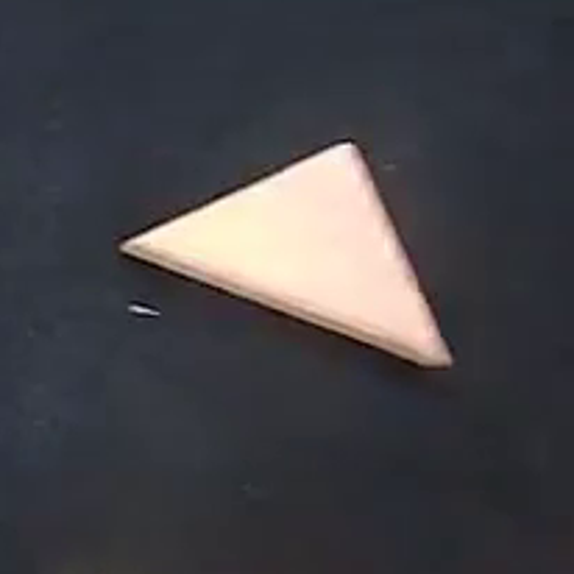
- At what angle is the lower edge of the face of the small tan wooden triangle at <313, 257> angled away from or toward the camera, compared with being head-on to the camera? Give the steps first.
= Normal (right, down, forward): x=0.29, y=-0.10, z=-0.95
Result: toward by 7°
